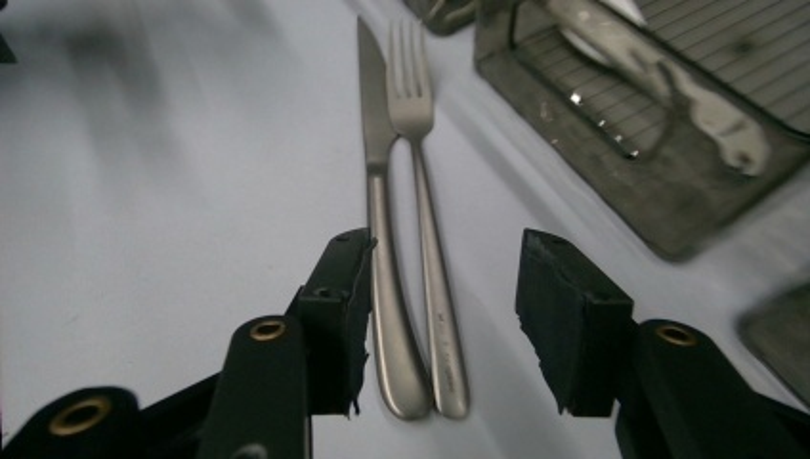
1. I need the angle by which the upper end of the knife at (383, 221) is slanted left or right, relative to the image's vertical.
4° left
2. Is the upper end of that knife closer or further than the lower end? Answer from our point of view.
further
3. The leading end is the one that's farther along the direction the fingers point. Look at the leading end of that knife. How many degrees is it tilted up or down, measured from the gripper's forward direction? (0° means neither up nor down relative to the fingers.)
43° up
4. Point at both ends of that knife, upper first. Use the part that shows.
(368, 17) and (397, 420)
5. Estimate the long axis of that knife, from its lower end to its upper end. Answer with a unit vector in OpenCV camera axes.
[-0.09, -0.87, 0.48]
